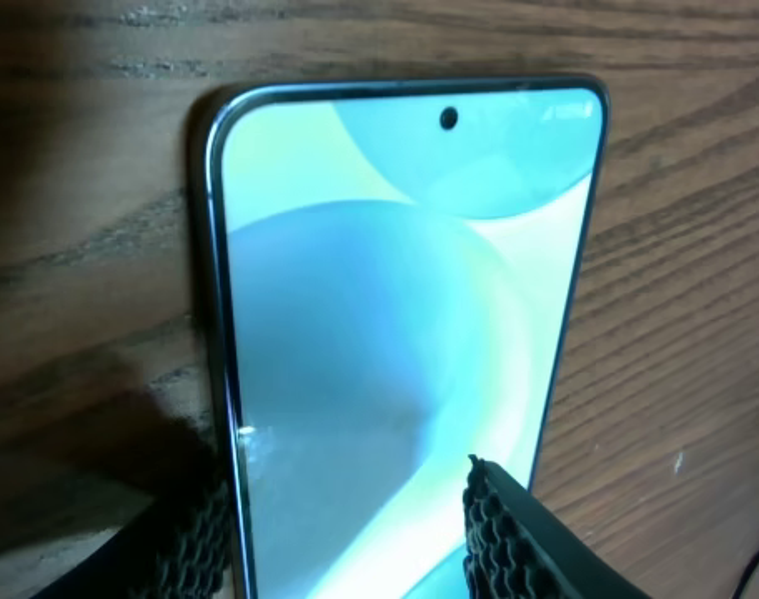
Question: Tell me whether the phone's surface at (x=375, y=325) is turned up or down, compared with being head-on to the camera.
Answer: Down

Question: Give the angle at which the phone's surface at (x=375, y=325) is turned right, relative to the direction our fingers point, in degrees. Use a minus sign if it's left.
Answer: 27

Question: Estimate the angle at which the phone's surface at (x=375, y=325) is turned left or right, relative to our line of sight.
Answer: Right by 35°

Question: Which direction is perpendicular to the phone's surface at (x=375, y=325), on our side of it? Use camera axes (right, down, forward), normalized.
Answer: (0.53, 0.37, -0.77)

